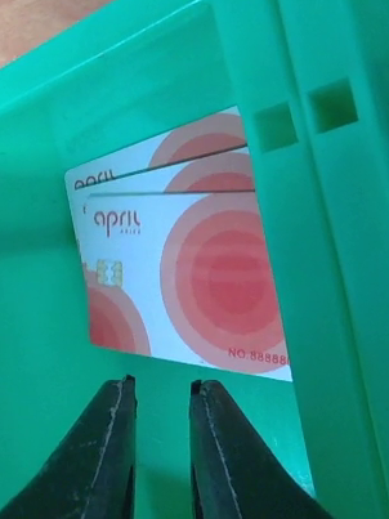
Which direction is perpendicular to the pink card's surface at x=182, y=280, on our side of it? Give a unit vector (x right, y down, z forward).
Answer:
(-0.50, 0.09, -0.86)
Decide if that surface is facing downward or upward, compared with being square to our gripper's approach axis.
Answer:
up
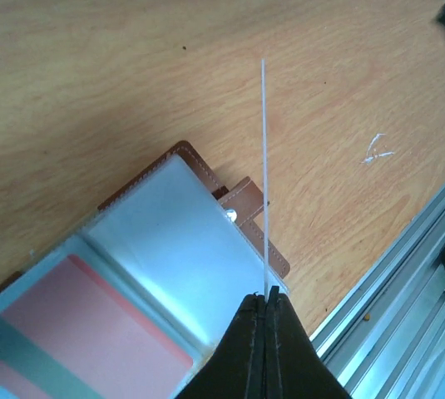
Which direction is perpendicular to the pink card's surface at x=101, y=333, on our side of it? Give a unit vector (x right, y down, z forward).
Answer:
(0.40, -0.16, -0.90)
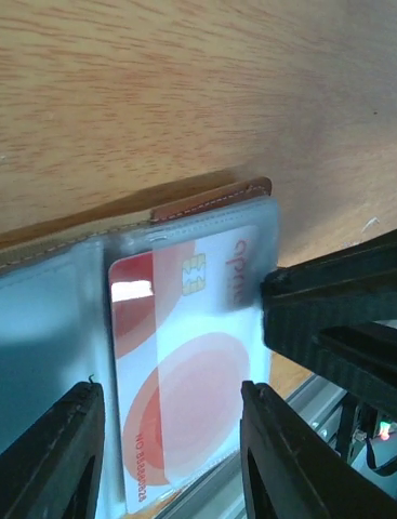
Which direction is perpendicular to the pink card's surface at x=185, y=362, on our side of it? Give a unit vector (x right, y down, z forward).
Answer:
(0.68, 0.25, -0.69)
